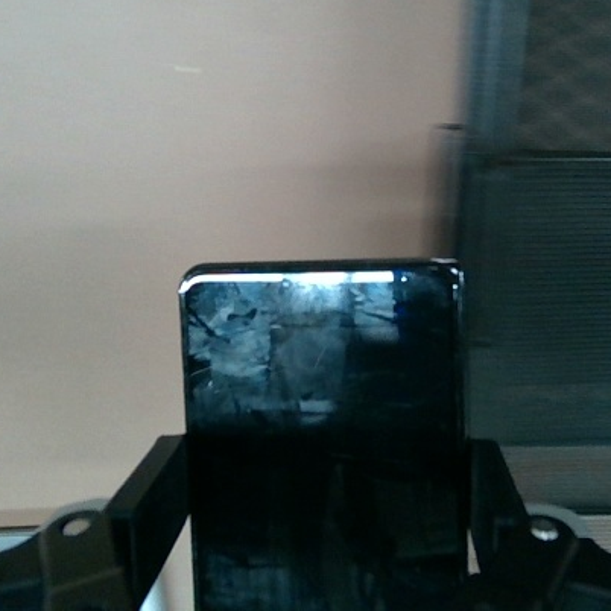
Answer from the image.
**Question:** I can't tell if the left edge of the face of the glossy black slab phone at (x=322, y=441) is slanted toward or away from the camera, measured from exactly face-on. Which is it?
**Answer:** away

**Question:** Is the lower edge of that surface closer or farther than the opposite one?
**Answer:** farther

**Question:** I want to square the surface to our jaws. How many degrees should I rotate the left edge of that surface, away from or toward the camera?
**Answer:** turn it 4° toward the camera

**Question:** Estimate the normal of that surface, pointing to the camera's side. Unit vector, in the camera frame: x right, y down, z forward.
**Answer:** (-0.17, 0.13, -0.98)

